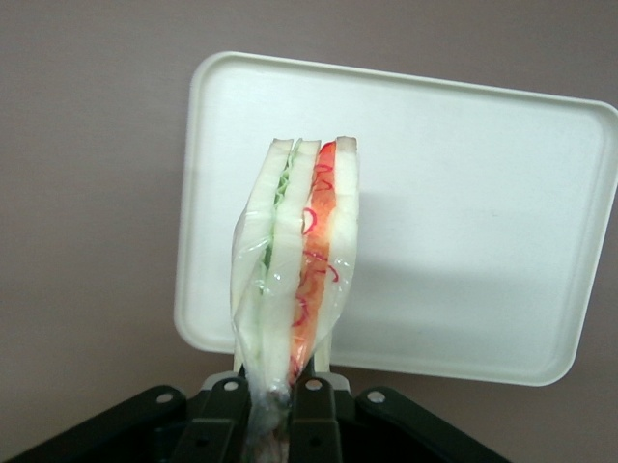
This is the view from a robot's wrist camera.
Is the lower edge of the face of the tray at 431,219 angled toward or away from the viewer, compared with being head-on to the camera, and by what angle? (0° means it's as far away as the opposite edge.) 6° away from the viewer
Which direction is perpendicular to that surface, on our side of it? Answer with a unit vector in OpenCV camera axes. x=0.00, y=0.13, z=-0.99
